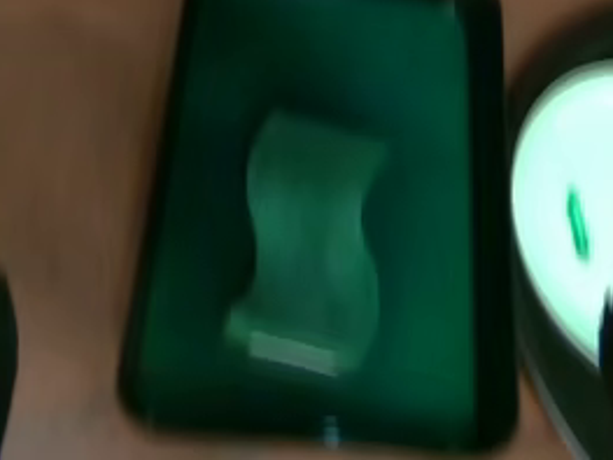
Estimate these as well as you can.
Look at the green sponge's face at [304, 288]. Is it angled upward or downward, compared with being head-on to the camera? Up.
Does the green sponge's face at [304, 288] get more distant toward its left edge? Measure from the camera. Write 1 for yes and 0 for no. 0
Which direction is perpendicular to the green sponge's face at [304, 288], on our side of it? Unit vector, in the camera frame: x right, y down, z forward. [0.19, -0.28, -0.94]
